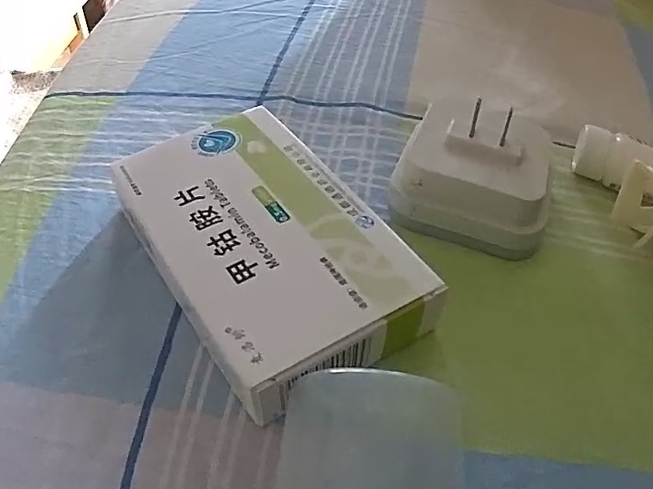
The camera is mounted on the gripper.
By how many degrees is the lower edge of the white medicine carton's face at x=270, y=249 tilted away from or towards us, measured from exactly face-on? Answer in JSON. {"direction": "towards", "degrees": 41}
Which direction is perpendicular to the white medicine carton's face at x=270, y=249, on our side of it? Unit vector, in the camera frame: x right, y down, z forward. (0.00, -0.67, -0.75)
